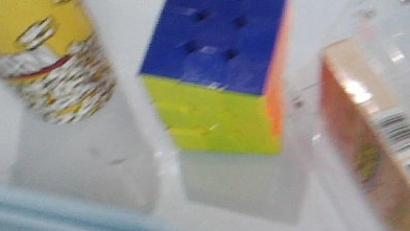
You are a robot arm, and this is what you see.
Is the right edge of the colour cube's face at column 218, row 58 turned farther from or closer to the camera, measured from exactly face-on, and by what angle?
Closer by 4°.
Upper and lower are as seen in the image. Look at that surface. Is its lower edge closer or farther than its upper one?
Closer.
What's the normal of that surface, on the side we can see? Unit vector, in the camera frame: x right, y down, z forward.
x=-0.07, y=-0.58, z=-0.81
